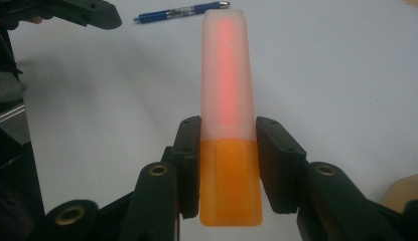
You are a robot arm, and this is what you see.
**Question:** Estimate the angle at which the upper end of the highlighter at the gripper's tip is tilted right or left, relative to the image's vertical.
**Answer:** 0 degrees

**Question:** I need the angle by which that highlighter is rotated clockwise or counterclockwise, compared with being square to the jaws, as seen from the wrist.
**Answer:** 2 degrees clockwise

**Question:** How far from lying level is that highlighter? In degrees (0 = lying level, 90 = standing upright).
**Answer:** 10 degrees

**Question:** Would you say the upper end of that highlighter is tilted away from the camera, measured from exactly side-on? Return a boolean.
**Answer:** true

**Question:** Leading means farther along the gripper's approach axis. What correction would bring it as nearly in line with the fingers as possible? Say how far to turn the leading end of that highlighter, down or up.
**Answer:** turn it 53 degrees down

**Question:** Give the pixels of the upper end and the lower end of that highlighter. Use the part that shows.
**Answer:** [226, 9] and [227, 226]

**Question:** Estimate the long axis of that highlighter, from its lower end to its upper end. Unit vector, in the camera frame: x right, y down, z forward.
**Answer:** [0.02, -0.94, 0.33]

